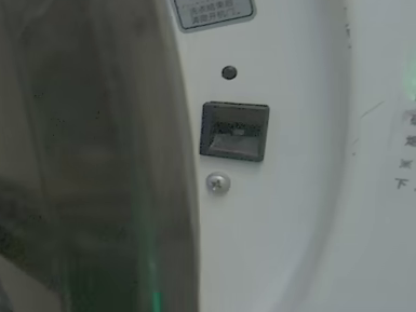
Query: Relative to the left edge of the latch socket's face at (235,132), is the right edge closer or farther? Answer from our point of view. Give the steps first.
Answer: Normal (right, down, forward): [-0.40, 0.38, -0.83]
Result: Closer.
